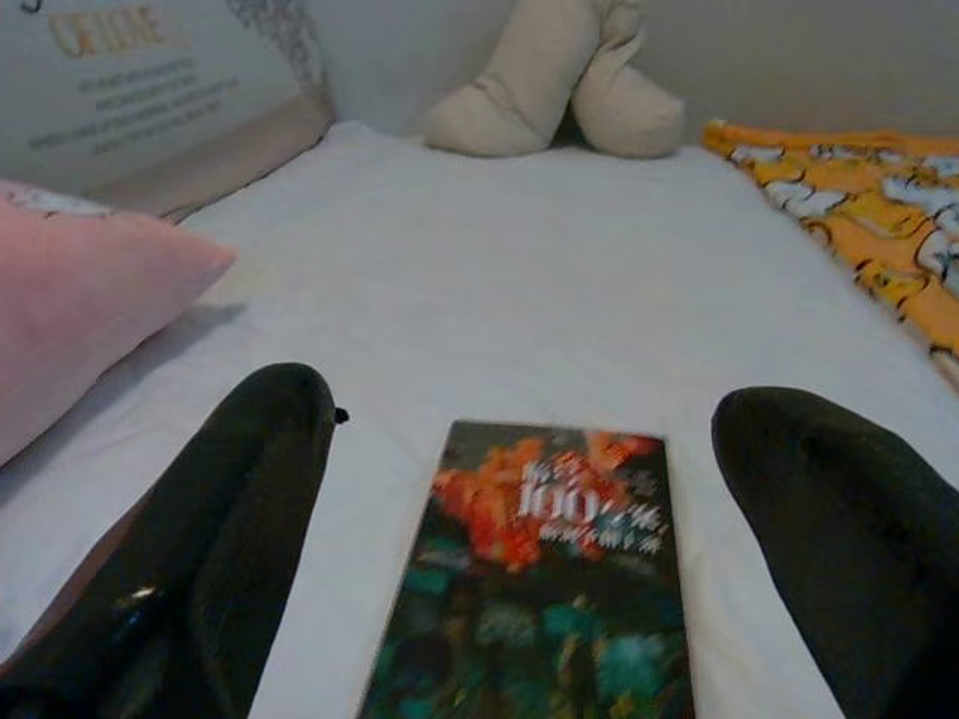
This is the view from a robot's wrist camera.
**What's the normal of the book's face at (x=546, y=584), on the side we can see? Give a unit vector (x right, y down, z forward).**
[0.00, -0.84, -0.54]

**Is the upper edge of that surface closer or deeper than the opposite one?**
Deeper

